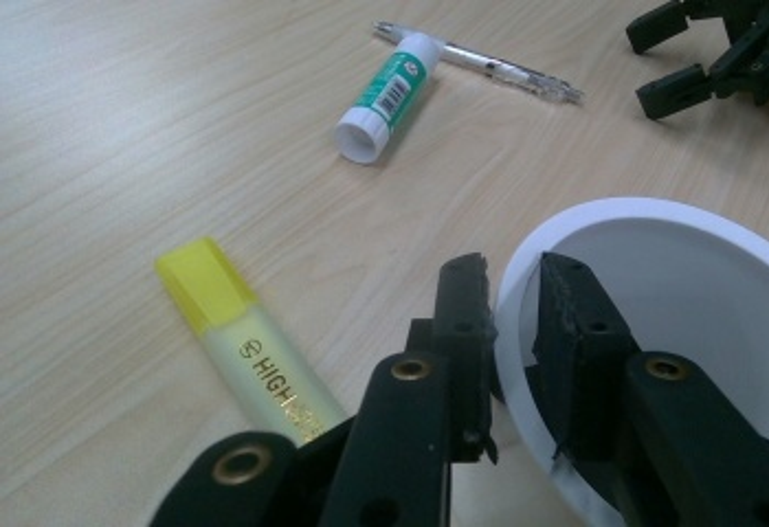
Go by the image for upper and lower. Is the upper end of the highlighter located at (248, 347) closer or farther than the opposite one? farther
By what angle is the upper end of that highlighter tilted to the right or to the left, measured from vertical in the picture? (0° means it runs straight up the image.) 37° left
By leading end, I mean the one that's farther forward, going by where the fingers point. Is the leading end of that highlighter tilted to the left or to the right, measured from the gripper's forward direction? left
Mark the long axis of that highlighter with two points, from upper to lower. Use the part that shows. (176, 249) and (318, 441)
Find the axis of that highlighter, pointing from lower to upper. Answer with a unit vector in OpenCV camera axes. x=-0.62, y=-0.64, z=0.46
